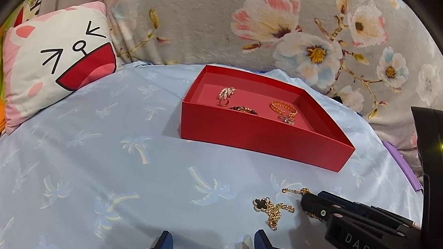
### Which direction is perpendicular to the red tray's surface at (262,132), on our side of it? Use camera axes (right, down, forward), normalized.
[-0.05, 0.50, -0.87]

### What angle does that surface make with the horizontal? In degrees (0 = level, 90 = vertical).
89°.

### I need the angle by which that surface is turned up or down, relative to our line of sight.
33° down.

